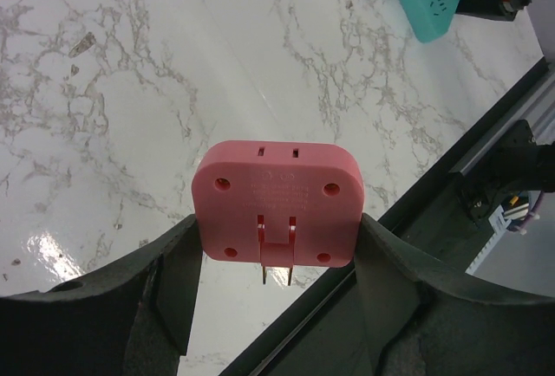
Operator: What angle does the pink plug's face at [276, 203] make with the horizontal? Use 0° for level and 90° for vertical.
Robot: 45°
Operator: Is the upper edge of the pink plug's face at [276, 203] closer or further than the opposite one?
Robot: closer
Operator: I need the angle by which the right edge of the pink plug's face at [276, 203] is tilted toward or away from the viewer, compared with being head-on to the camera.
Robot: toward the viewer by 6°
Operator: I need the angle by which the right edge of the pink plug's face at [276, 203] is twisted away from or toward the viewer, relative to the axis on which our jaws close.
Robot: toward the viewer by 4°
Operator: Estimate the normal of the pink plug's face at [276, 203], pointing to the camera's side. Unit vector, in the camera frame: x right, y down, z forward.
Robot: [-0.08, 0.56, -0.82]
